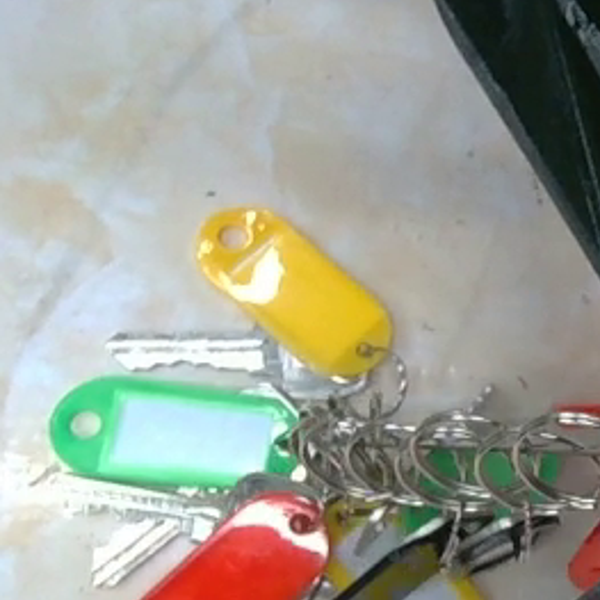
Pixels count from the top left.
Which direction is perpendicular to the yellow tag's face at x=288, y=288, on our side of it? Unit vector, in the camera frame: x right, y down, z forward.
[-0.16, -0.29, -0.94]
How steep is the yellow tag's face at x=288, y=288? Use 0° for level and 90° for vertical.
10 degrees
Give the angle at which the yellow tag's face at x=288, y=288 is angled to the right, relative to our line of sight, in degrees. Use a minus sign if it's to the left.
-10
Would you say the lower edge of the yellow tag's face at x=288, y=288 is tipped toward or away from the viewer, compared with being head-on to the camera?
toward the viewer
